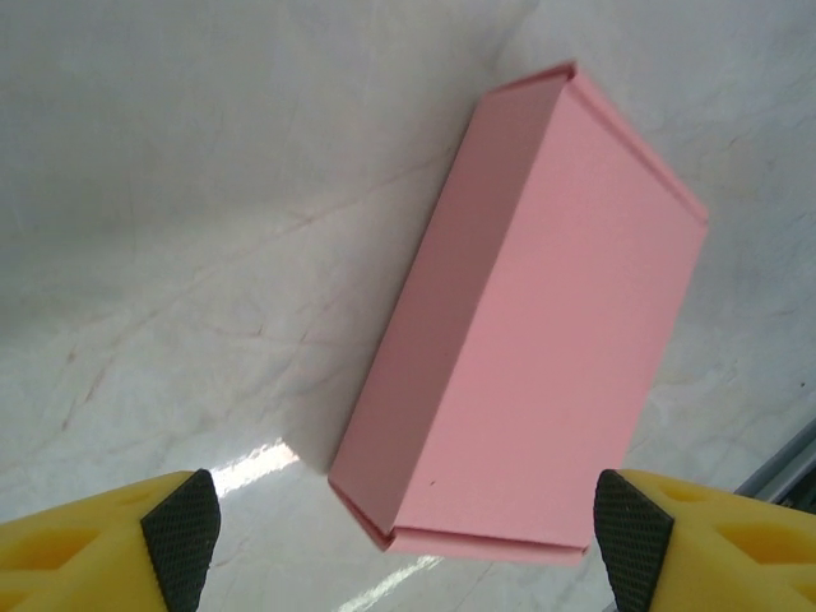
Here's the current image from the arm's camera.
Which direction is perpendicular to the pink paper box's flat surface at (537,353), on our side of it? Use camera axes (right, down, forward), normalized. (0.53, 0.15, -0.83)
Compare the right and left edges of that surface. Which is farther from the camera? Right
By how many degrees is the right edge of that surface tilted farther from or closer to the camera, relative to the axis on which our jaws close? Farther by 31 deg
